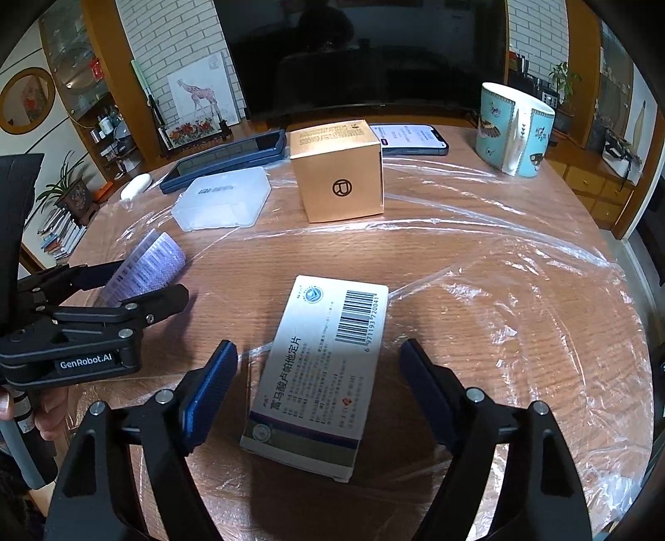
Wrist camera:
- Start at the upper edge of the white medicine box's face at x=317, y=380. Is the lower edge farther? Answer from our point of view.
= no
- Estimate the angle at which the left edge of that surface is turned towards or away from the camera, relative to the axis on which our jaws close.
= 9 degrees away
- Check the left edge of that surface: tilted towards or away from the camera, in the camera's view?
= away
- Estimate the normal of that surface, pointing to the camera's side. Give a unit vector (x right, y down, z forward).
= (-0.11, -0.59, -0.80)
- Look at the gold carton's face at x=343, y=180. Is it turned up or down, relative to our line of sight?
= down
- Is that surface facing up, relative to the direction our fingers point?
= no
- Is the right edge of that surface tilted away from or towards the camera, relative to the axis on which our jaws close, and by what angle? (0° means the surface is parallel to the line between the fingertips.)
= 2 degrees away
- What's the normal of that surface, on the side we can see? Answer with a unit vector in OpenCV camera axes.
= (0.07, 0.75, -0.65)
